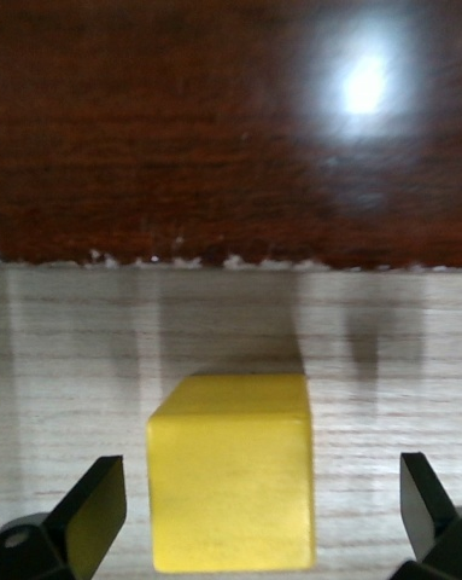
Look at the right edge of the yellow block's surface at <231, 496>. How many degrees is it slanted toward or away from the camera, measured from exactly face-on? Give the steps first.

Normal (right, down, forward): x=-0.12, y=0.01, z=-0.99
Result: toward by 7°

